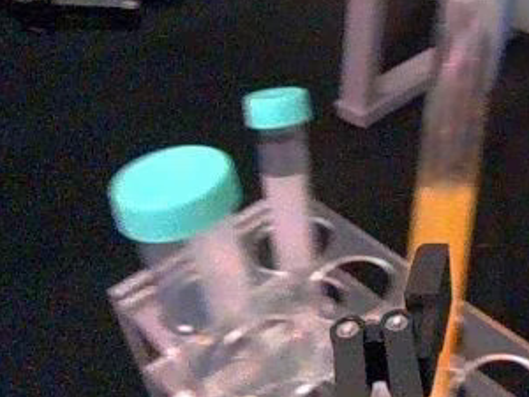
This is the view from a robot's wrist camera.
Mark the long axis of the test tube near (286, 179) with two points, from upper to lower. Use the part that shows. (274, 88) and (299, 274)
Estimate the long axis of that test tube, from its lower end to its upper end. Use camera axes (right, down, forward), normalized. (-0.16, -0.91, -0.38)
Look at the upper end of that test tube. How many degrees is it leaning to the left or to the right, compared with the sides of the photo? 8 degrees to the left.
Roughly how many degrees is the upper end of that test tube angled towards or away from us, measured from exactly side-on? 21 degrees towards us.
